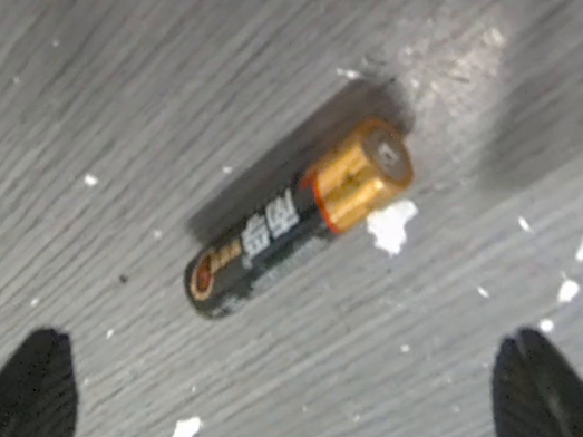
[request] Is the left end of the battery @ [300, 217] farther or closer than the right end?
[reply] farther
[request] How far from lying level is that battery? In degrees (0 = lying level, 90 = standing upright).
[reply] 3 degrees
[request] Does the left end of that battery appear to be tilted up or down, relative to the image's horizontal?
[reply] down
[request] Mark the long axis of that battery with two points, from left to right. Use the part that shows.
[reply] [191, 302] and [403, 137]
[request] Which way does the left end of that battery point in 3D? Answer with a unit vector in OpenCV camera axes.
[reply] [-0.66, 0.46, 0.60]
